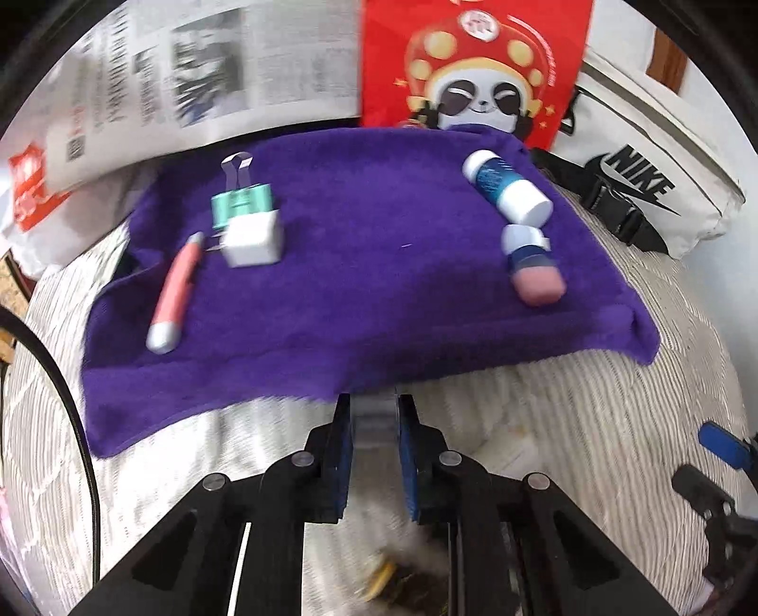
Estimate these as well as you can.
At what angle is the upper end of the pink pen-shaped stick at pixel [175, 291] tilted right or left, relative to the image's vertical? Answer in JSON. {"direction": "right", "degrees": 17}
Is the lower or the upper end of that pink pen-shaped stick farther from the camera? The upper end.
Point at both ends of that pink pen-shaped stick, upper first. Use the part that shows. [197, 230] and [159, 354]
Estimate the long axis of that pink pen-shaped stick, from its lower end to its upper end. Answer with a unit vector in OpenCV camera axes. (-0.10, -0.85, 0.52)
